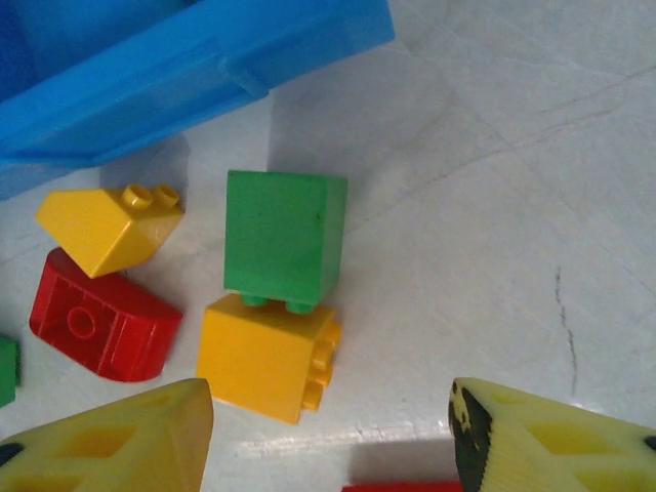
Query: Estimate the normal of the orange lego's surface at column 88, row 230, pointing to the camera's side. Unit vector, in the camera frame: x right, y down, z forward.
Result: (-0.22, 0.14, -0.96)
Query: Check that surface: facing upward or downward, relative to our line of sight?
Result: down
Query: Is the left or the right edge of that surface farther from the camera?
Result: left
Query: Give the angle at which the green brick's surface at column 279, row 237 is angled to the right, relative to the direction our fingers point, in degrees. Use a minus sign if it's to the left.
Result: -12
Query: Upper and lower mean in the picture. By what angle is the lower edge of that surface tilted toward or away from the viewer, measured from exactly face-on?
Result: away by 7°
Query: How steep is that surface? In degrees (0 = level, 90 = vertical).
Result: 2°
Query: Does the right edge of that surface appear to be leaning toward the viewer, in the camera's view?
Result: yes
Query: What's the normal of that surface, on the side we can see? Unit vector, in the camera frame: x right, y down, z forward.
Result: (-0.20, 0.14, -0.97)
